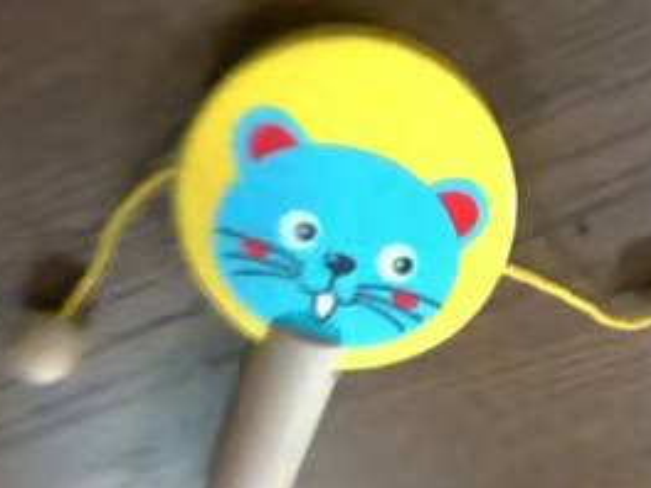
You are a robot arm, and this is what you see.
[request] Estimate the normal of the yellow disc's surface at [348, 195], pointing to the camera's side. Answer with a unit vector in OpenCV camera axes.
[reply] (-0.06, 0.37, -0.93)
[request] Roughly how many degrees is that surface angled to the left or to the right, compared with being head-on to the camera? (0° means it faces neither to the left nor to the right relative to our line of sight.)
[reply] To the left by 2°.
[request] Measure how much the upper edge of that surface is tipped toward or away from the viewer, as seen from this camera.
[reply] Toward the viewer by 19°.
